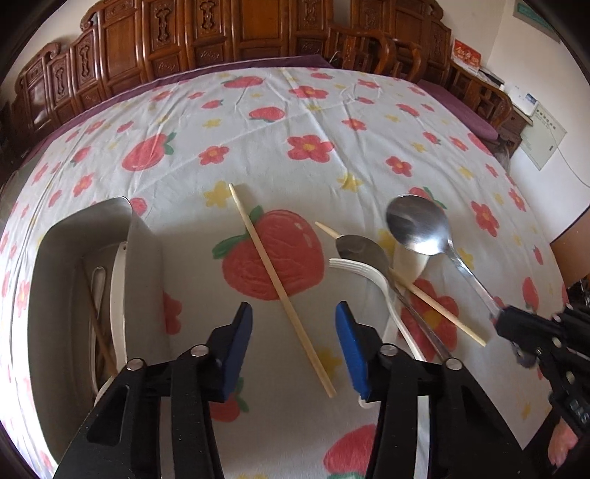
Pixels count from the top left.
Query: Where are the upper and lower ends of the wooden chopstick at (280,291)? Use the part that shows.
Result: (230,183) and (334,396)
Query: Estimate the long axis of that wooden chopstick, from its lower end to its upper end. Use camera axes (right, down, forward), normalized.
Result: [-0.44, -0.79, 0.42]
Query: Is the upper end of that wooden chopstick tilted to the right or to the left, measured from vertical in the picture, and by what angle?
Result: to the left by 26 degrees
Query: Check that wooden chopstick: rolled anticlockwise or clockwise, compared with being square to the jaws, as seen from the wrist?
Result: anticlockwise
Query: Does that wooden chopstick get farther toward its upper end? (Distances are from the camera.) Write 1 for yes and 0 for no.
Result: 1
